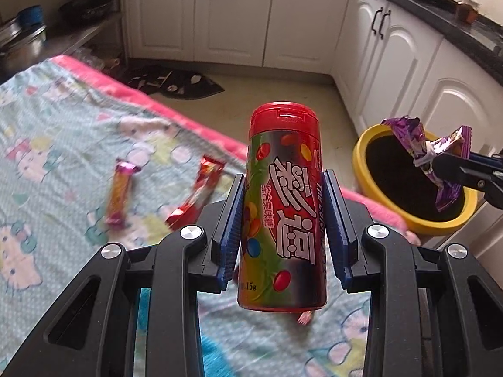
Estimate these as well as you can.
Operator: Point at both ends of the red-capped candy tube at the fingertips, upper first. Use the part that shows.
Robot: (283, 102) and (282, 313)
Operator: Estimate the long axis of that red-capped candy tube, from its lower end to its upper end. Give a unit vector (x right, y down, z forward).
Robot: (0.06, -0.94, 0.33)
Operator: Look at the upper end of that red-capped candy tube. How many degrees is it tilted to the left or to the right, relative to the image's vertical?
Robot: 0 deg
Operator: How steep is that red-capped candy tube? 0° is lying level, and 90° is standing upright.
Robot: 18 deg
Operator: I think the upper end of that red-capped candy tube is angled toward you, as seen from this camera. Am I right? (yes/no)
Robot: No
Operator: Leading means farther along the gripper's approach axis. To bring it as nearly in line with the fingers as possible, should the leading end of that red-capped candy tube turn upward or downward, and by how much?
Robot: Turn it 40 deg downward
